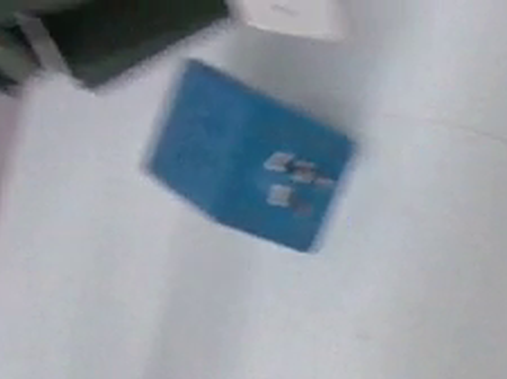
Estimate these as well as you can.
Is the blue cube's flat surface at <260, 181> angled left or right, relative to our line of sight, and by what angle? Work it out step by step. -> Normal (right, down, forward): [0.48, 0.30, -0.83]
Result: 30 degrees right
